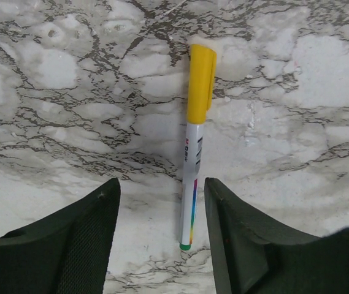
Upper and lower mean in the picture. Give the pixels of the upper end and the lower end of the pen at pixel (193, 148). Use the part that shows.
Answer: (203, 45) and (183, 249)
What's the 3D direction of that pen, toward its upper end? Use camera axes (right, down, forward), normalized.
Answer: (0.06, -0.90, -0.43)
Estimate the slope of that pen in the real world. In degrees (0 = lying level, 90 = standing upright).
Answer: 0°.
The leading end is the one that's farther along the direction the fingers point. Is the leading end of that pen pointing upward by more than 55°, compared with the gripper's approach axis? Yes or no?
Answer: Yes.
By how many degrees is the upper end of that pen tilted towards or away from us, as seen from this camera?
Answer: Towards by 29°.
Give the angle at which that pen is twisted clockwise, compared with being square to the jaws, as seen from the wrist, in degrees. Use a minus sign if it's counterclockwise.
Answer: 3
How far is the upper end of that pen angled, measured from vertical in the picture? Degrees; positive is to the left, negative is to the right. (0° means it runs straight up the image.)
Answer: -6
